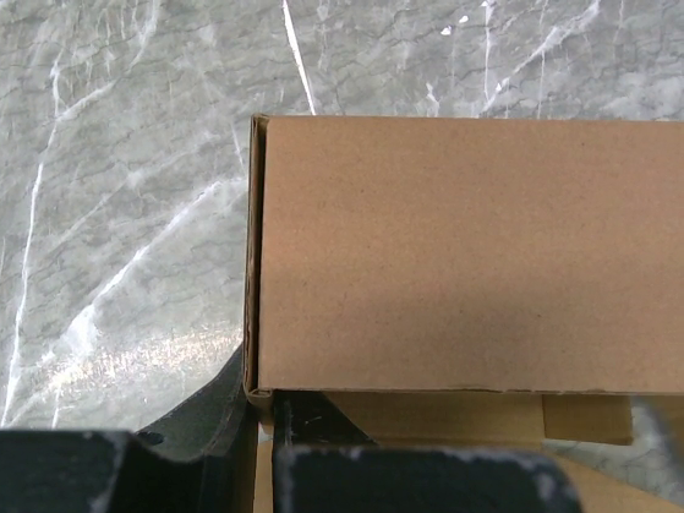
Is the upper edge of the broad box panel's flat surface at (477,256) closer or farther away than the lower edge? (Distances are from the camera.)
farther away
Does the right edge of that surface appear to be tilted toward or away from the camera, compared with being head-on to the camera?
away from the camera
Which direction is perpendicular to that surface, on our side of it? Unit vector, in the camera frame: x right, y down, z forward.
[0.07, -0.39, -0.92]
